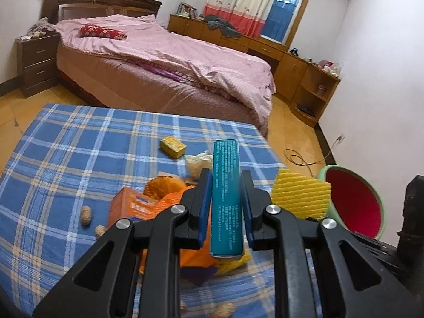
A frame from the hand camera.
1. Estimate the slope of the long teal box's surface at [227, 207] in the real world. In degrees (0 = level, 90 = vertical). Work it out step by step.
Normal (right, down, forward): x=-0.13, y=-0.63, z=-0.76
Up: x=0.28, y=-0.73, z=-0.63
Result: 25°
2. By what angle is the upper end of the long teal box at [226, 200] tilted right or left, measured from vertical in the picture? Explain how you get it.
Ends: upper [225, 139]; lower [226, 259]
Result: 1° left
